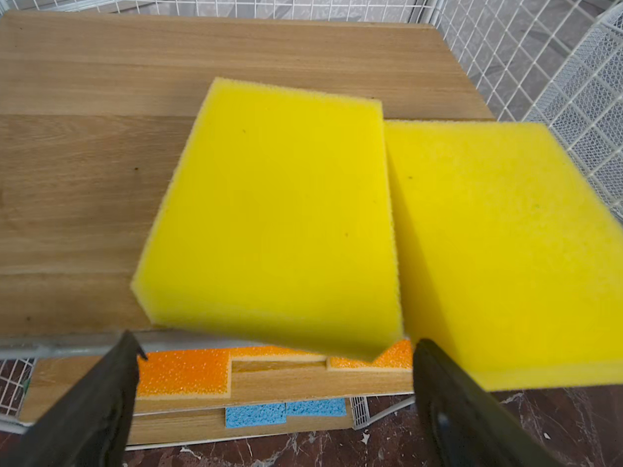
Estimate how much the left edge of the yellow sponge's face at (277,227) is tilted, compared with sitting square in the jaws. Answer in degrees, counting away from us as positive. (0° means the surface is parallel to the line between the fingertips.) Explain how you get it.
Normal (right, down, forward): x=0.13, y=-0.51, z=-0.85
Line between the fingertips: x=0.99, y=-0.02, z=0.12
Result: -2

